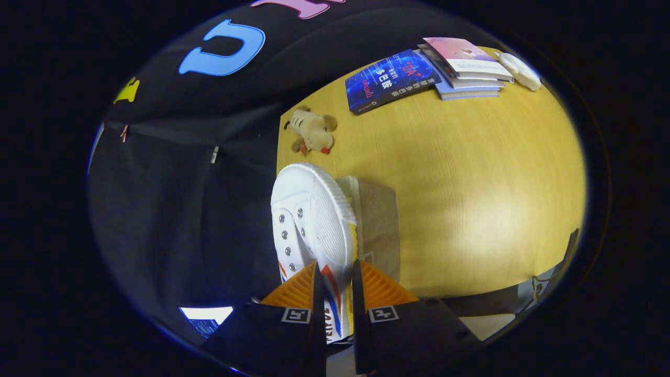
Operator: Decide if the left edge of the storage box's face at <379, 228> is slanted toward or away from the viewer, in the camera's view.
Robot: Toward
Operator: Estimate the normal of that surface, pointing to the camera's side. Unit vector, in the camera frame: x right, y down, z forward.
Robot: (0.79, -0.14, -0.60)
